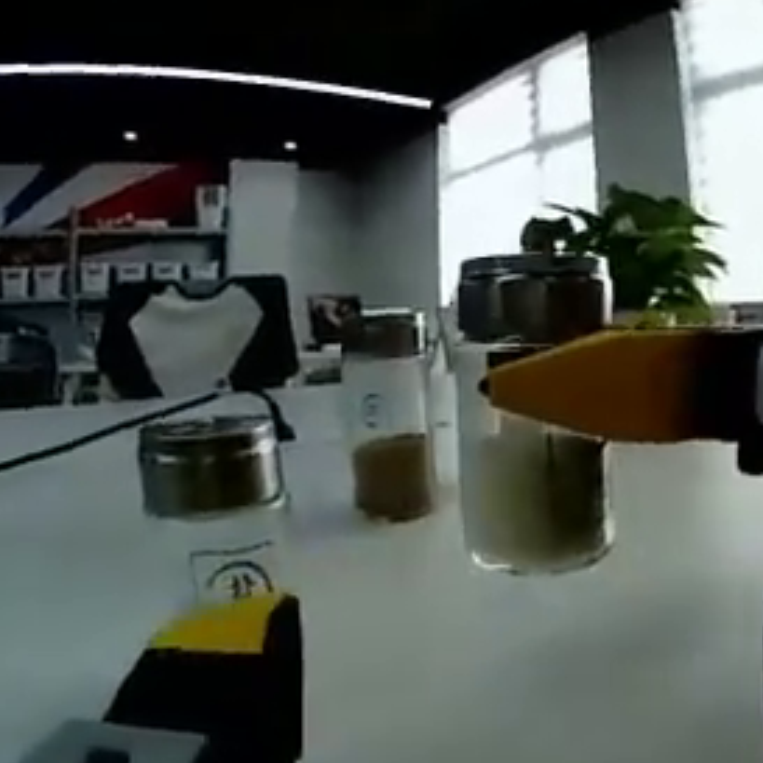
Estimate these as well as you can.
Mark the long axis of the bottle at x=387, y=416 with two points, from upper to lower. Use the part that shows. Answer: x=380, y=310 and x=397, y=522
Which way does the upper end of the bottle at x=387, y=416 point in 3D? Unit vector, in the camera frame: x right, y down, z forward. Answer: (-0.07, -0.99, -0.08)
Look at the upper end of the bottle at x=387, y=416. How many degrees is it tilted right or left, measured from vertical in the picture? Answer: left by 5°
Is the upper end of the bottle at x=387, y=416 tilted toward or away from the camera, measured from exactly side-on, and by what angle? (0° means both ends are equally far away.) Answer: toward the camera by 8°
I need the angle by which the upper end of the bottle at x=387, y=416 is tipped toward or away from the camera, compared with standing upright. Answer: away from the camera by 1°
